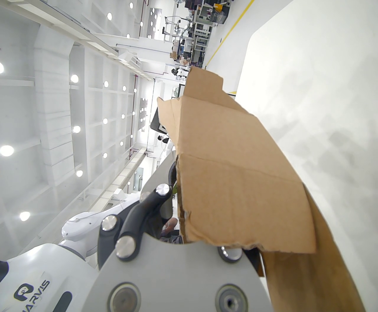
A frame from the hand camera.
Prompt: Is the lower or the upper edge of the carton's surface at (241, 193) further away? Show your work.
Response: Normal (right, down, forward): x=0.20, y=-0.59, z=-0.78
Result: upper

